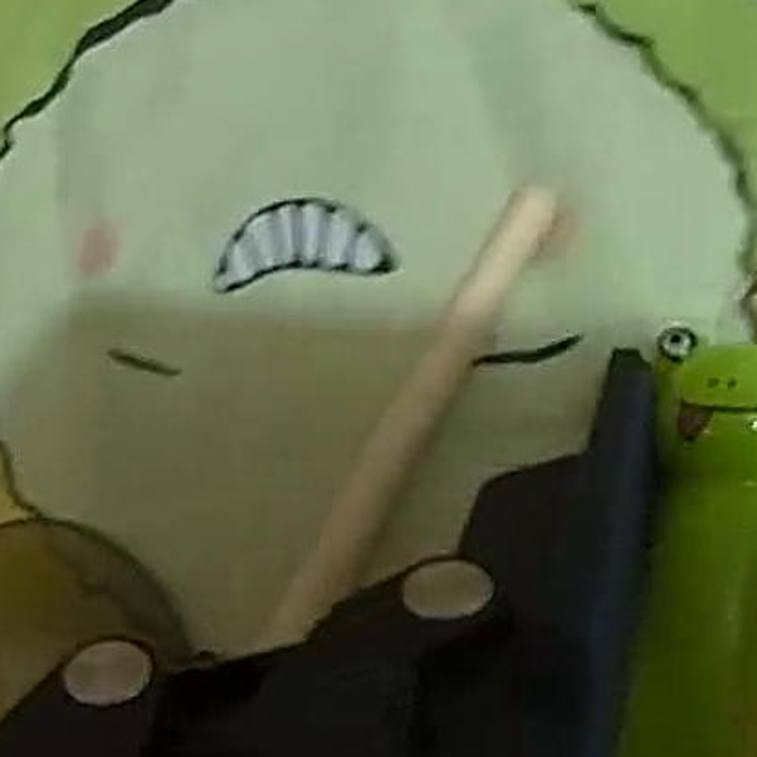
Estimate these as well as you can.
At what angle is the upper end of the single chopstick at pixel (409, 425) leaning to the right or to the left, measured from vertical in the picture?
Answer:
29° right
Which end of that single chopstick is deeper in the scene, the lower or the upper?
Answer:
Upper
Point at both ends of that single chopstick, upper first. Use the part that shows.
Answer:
(546, 187) and (278, 663)
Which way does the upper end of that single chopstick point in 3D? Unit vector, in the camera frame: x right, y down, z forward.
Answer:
x=0.51, y=-0.84, z=0.18
